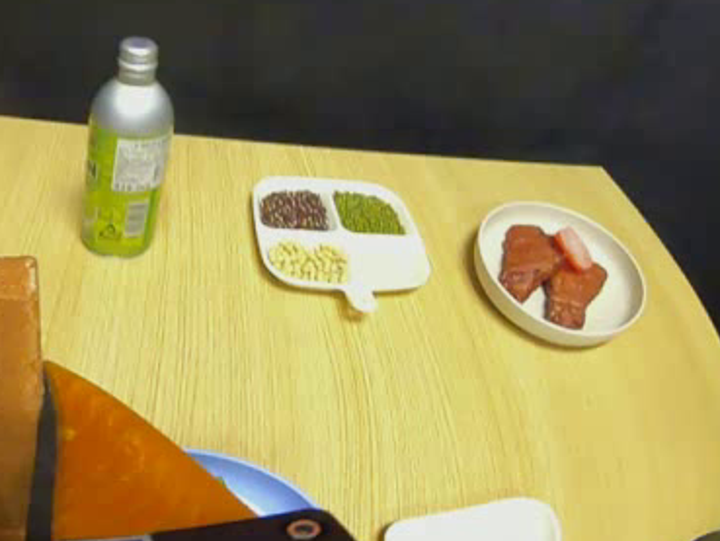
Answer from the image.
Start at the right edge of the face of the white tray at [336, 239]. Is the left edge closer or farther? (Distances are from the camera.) closer
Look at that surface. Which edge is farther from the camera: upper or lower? the upper edge
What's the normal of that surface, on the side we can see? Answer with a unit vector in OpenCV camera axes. [0.30, -0.69, -0.66]
